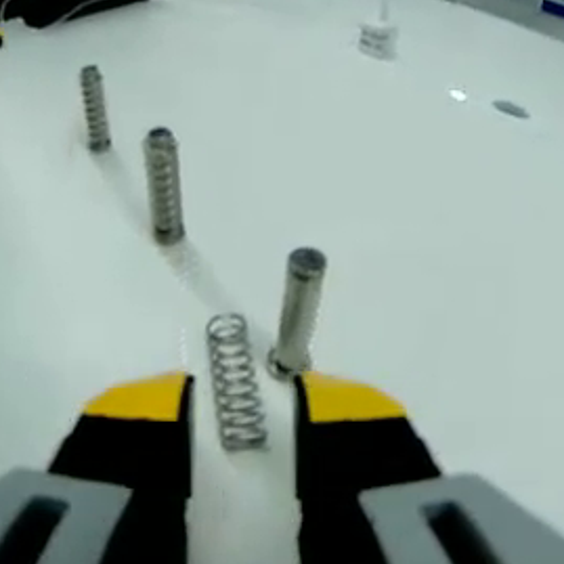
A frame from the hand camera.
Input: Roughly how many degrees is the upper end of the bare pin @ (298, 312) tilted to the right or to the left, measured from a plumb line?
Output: 0 deg
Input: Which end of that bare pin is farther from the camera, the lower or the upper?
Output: the lower end
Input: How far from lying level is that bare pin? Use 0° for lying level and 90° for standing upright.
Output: 90 deg
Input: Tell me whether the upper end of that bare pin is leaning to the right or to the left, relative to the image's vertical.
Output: to the right
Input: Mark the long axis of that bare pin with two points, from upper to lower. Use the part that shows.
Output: (309, 247) and (286, 376)
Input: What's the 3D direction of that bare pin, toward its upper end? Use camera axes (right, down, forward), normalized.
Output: [0.08, -0.68, -0.73]
